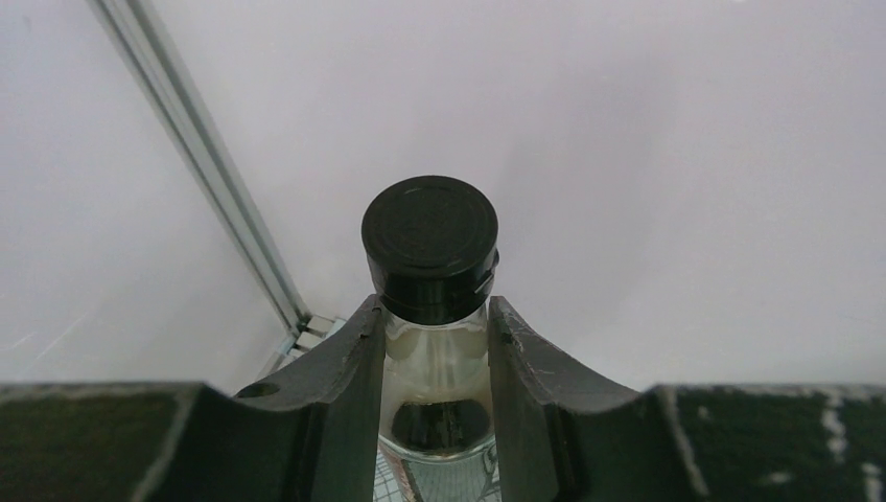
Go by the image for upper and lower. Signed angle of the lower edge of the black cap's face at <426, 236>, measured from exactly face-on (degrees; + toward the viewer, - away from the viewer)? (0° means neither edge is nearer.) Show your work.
Normal (right, down, forward): x=0.00, y=-0.60, z=-0.80
Result: 38
